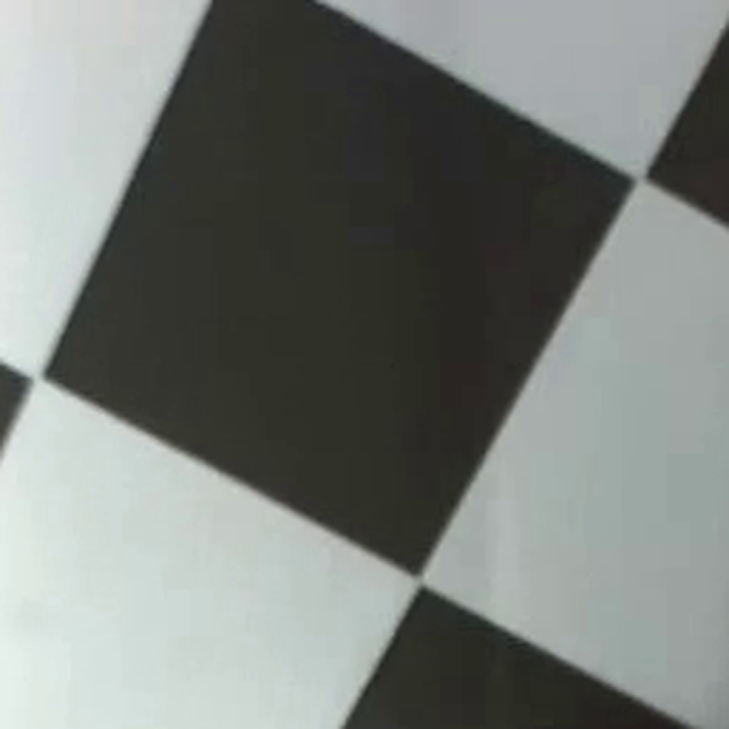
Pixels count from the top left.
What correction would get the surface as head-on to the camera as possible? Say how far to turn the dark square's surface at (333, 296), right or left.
Turn it 6 degrees right.
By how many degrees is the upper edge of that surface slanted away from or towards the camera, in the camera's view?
5 degrees towards.
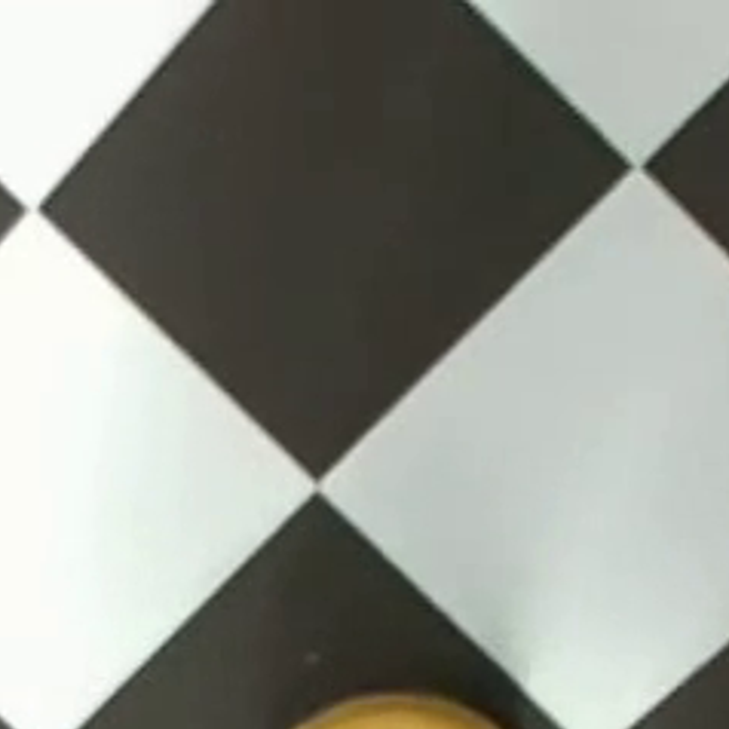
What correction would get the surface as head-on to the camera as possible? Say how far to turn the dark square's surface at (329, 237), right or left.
Turn it 4 degrees right.
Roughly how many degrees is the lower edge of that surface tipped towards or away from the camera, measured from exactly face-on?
3 degrees away.
